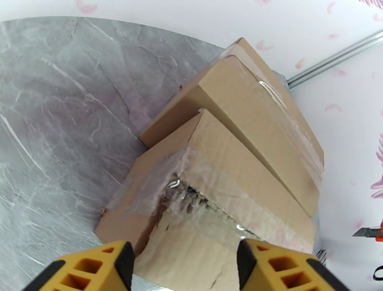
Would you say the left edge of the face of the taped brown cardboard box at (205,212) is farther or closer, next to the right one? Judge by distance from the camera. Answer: closer
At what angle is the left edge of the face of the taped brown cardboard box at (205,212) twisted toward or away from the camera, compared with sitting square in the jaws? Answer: toward the camera by 31 degrees
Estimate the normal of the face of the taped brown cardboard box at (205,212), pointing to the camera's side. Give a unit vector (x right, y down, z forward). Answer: (0.54, -0.32, -0.78)
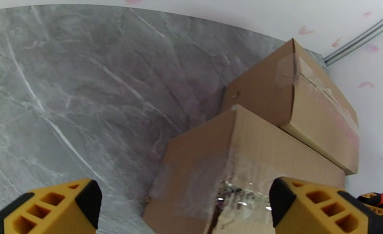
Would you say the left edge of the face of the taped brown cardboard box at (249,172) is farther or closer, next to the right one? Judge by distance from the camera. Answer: closer
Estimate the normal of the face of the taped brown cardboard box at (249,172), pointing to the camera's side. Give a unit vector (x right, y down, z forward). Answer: (0.43, -0.25, -0.87)
